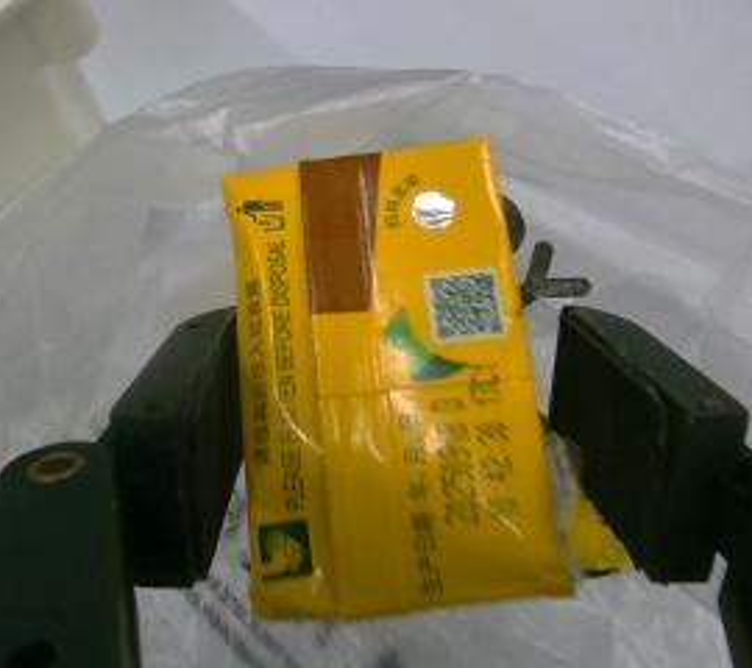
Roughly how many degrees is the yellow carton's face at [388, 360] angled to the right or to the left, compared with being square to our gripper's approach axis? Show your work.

Normal (right, down, forward): x=-0.01, y=-0.28, z=-0.96
Fingers: x=-0.02, y=-0.31, z=0.95
Result: 2 degrees to the left

